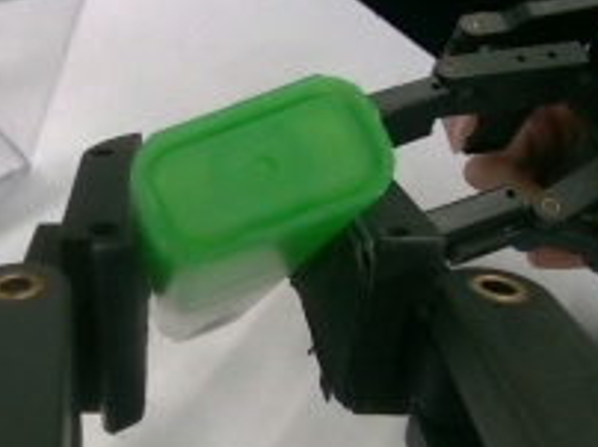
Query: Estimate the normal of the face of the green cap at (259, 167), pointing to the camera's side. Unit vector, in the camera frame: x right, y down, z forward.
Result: [0.18, -0.08, -0.98]
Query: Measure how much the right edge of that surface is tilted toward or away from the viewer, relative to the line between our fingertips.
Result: 0 degrees
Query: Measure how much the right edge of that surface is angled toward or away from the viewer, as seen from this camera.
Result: 7 degrees away
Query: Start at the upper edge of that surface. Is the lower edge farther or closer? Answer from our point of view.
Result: Closer
